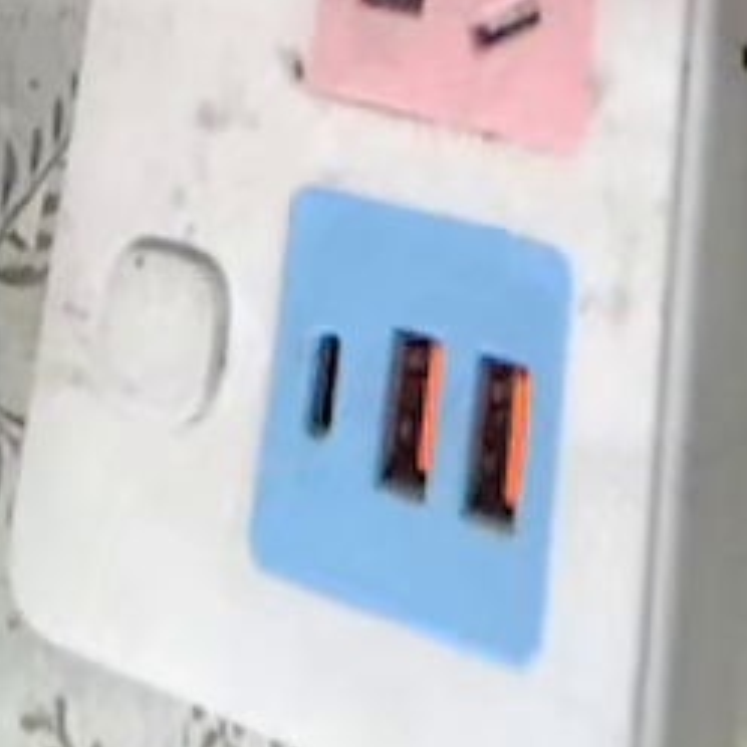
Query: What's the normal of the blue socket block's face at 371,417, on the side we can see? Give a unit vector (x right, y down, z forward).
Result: [-0.51, 0.12, -0.85]
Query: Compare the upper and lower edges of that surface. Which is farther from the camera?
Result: lower
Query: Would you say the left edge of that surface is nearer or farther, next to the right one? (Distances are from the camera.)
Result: farther
